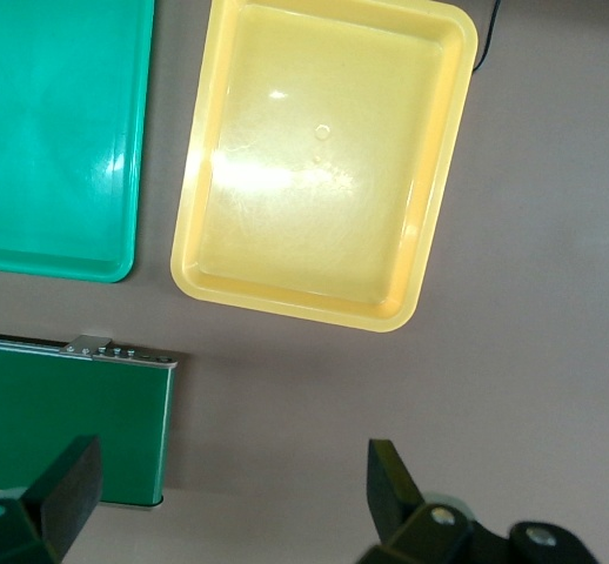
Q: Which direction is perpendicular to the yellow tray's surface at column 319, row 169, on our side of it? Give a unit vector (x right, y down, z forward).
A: x=0.09, y=0.15, z=-0.99
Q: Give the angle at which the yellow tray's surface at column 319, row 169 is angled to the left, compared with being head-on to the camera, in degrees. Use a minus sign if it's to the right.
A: -7
